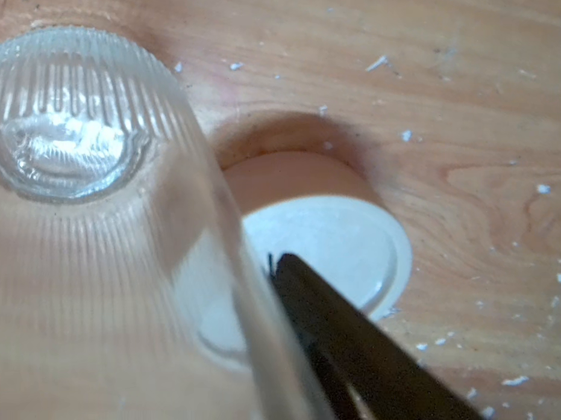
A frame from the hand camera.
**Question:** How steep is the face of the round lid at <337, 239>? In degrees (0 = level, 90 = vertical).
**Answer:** 3 degrees

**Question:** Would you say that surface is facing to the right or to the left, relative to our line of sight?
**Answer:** to the right

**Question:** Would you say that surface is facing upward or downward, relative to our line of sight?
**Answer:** downward

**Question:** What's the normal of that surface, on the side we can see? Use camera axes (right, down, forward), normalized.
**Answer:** x=0.34, y=0.72, z=-0.61

